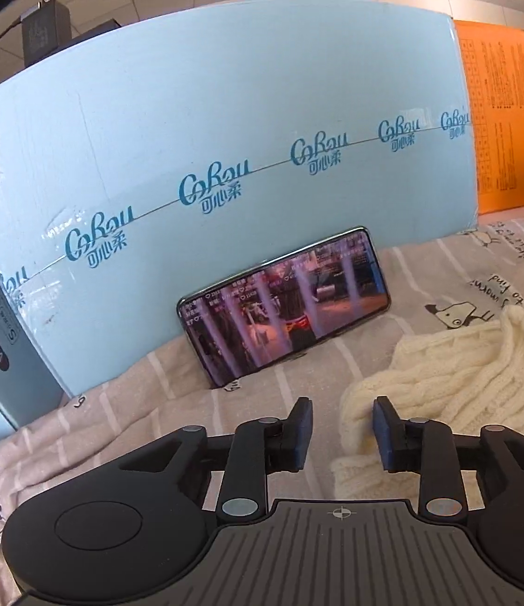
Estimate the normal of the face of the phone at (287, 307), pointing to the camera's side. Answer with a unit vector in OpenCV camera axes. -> (0.16, 0.00, -0.99)
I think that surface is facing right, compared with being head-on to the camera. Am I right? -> yes
